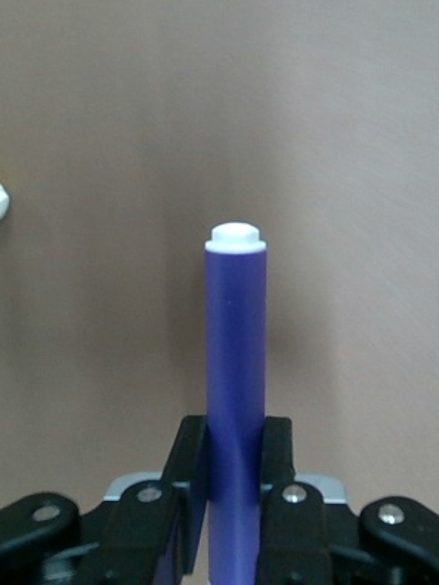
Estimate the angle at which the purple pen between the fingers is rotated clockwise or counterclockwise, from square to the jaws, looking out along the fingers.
CW by 1°.

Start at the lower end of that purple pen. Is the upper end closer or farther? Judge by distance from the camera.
Closer.

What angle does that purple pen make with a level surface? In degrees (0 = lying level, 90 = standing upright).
2°.

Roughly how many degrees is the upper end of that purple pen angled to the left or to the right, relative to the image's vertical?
0°.

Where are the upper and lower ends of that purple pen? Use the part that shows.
column 234, row 223 and column 235, row 584

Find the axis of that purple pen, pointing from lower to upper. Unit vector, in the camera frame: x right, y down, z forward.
(-0.01, -0.97, -0.23)

